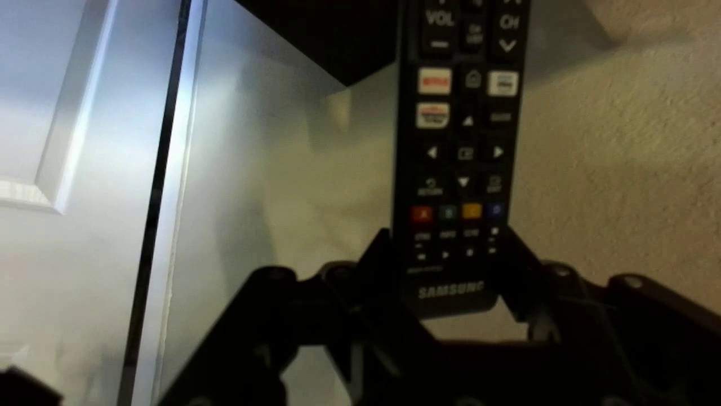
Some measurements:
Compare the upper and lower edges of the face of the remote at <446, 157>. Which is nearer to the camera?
the upper edge

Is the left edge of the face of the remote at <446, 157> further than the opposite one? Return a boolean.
false

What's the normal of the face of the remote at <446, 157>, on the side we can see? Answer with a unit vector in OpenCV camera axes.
x=0.16, y=0.28, z=-0.95

